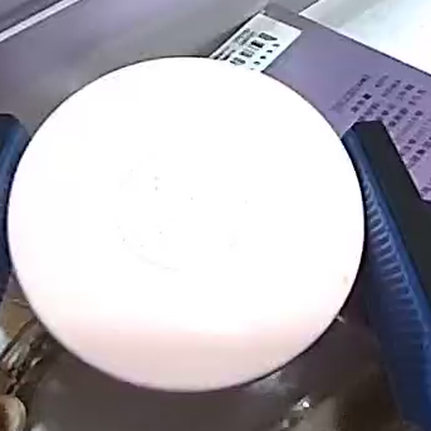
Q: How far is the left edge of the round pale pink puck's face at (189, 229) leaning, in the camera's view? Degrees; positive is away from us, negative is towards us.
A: 0
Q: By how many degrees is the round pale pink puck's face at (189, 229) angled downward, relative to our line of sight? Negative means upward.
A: -17
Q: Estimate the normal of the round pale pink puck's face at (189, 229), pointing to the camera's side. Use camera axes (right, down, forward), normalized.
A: (0.03, -0.31, -0.95)
